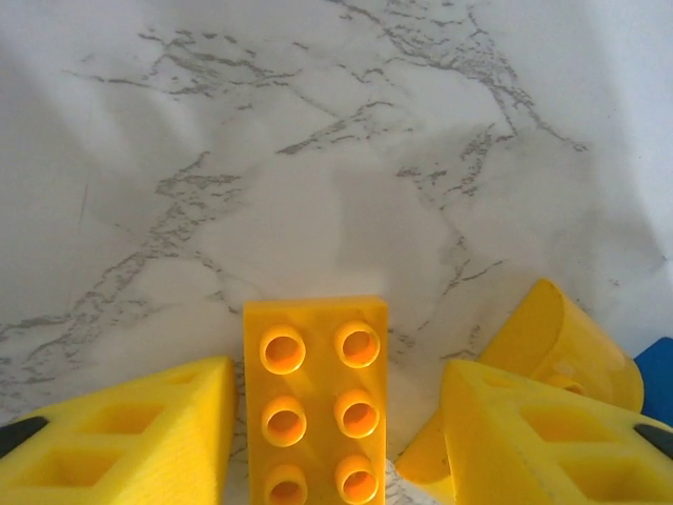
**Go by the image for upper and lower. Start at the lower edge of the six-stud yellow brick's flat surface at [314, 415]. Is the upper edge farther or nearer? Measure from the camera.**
nearer

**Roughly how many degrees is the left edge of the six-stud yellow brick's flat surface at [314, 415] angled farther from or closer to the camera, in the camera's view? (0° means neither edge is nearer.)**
closer to the camera by 6°

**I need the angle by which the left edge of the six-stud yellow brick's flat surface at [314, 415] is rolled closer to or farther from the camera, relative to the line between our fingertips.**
closer to the camera by 9°

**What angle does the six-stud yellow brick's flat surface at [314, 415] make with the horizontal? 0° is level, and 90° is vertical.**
4°

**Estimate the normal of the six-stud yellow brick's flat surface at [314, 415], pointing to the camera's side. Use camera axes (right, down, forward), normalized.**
(0.14, 0.10, -0.98)

